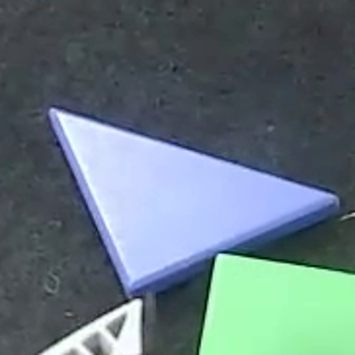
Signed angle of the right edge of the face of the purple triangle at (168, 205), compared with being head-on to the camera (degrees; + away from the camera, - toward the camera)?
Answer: -4
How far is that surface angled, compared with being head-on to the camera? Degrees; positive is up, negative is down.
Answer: 24
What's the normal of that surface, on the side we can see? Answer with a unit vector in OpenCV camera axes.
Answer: (-0.05, -0.44, -0.90)
